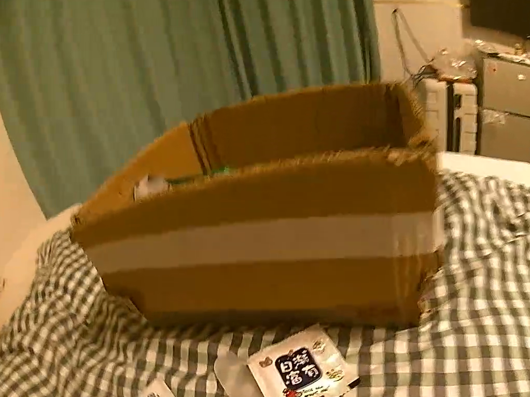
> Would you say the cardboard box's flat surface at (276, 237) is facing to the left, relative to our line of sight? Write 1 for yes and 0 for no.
1
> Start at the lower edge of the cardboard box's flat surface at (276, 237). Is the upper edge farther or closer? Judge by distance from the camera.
closer
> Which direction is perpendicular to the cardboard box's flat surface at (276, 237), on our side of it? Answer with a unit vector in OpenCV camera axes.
(-0.24, 0.48, -0.84)
